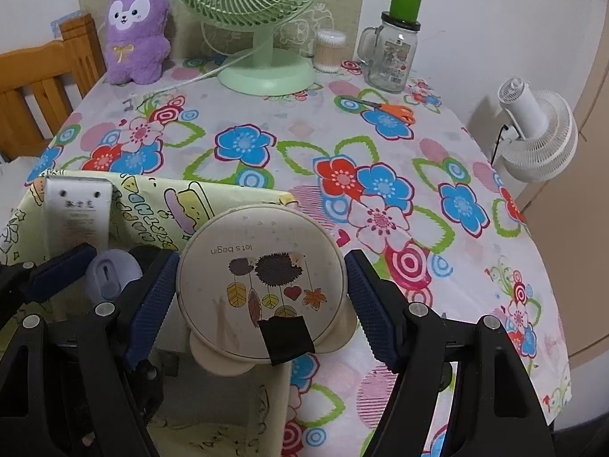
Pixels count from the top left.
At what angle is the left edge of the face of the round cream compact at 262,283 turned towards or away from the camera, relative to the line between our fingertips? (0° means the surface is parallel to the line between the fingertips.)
1° away
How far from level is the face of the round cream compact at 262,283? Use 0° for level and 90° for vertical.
5°
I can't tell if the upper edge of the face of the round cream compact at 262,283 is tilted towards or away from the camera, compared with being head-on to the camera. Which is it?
away
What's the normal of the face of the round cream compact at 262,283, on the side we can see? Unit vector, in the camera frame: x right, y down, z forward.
[0.11, -0.47, -0.88]
